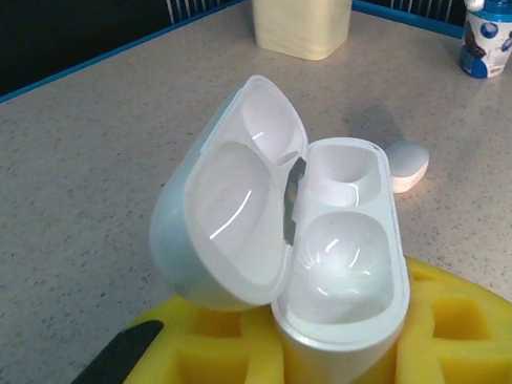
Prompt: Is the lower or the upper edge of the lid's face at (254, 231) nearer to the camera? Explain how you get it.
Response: Normal (right, down, forward): [0.73, -0.51, -0.45]
Result: lower

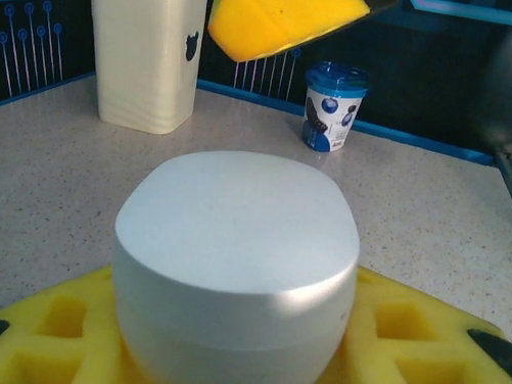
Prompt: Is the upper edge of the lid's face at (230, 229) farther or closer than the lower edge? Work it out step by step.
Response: Normal (right, down, forward): [0.08, -0.87, -0.49]
Result: farther

